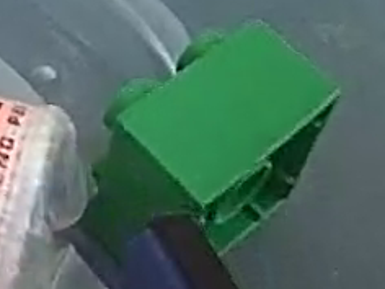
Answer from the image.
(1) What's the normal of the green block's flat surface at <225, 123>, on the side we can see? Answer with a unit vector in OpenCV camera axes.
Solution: [0.24, -0.50, -0.83]
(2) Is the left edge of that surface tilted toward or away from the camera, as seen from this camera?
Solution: toward
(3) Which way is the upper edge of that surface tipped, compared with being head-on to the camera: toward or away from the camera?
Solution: away
